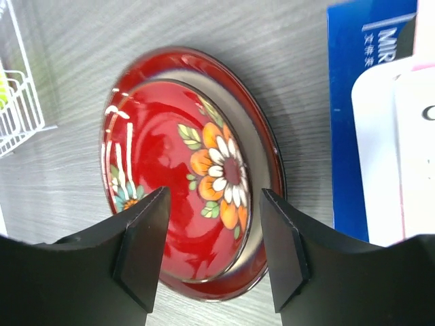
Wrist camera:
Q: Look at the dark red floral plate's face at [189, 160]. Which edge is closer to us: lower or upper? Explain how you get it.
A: Normal (right, down, forward): (-0.61, 0.17, -0.77)
Result: upper
